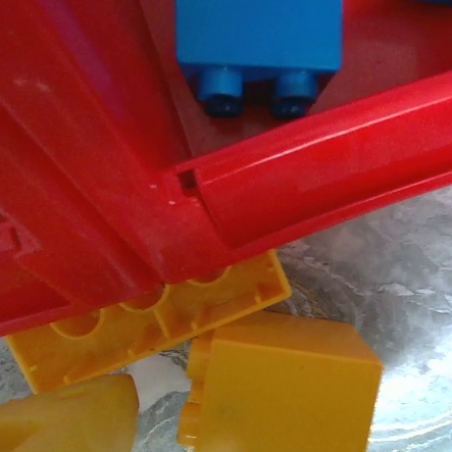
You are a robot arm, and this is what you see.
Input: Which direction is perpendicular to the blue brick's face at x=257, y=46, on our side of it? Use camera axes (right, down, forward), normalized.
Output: (-0.06, 0.10, -0.99)
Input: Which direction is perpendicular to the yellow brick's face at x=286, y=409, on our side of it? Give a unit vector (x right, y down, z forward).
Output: (-0.10, 0.04, -0.99)
